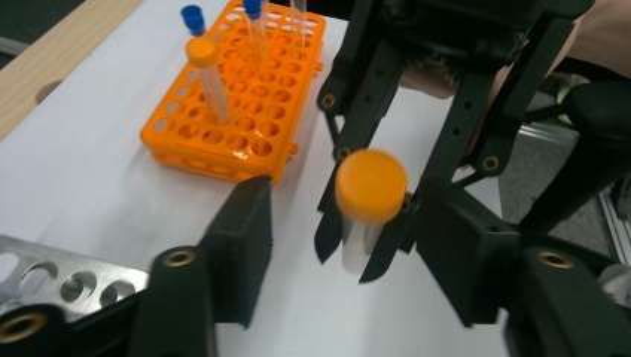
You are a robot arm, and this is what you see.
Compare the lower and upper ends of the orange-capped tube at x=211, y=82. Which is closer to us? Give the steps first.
Ends: upper x=198, y=38; lower x=223, y=124
Axis, lower to upper (right, down, forward): (0.09, -0.43, -0.90)
Result: The upper end.

